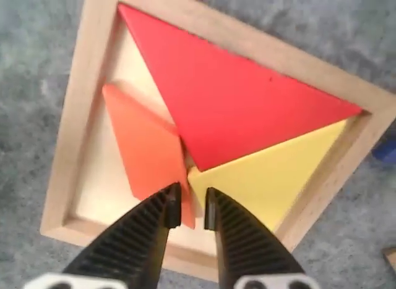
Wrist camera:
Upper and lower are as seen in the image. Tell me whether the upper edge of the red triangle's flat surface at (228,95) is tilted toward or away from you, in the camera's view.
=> Toward me.
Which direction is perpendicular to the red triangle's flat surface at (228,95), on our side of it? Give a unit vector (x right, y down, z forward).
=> [-0.03, 0.46, -0.89]
